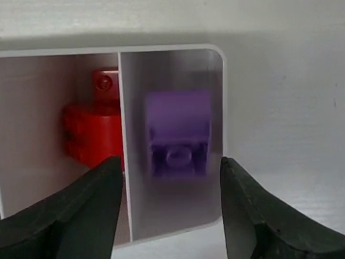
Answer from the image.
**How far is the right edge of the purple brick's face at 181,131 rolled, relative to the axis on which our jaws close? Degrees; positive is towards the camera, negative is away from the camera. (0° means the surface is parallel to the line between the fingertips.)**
-9

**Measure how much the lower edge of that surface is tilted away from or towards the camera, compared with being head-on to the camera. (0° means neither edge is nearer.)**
15° away from the camera.

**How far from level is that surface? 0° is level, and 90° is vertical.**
11°.

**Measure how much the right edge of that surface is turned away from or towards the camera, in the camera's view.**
8° away from the camera.

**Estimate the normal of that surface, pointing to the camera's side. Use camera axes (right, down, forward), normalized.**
[0.11, 0.24, -0.96]

